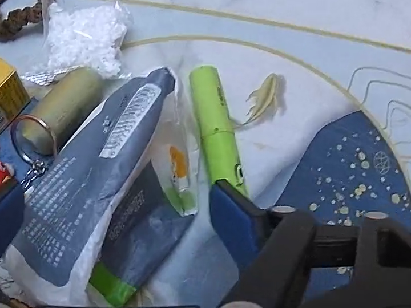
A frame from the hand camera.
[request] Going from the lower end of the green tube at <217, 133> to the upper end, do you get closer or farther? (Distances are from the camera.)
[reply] Farther
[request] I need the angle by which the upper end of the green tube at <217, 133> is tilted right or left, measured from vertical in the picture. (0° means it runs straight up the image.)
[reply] 14 deg left
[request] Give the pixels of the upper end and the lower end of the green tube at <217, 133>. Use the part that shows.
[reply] <199, 66> and <233, 200>
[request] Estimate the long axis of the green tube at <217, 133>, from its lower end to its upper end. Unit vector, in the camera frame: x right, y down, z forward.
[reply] x=-0.21, y=-0.90, z=0.39
